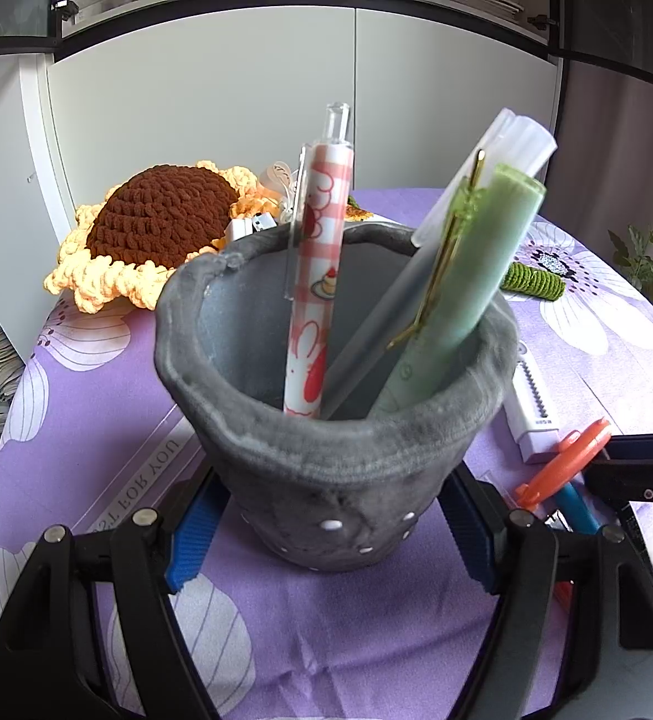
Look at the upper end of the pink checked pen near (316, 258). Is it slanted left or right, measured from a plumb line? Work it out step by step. Ends: upper (335, 103); lower (302, 417)
Axis, lower to upper (right, down, forward): x=0.10, y=-0.93, z=-0.34
Up: x=-0.02, y=-0.71, z=-0.71
Result: right
